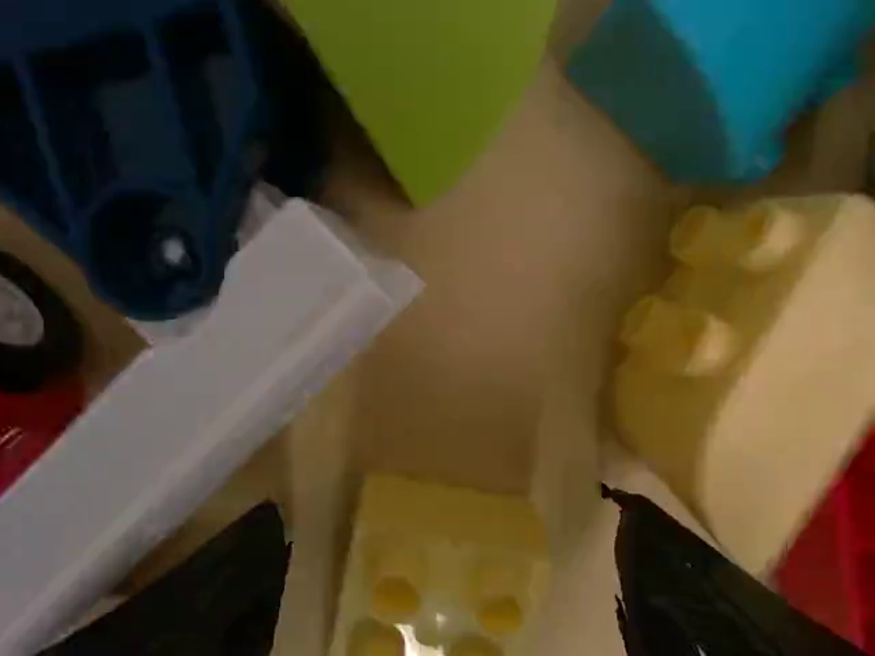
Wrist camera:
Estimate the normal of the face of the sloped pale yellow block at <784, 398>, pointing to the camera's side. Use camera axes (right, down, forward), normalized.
x=0.00, y=0.18, z=-0.98
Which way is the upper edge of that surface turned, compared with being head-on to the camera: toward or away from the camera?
Toward.
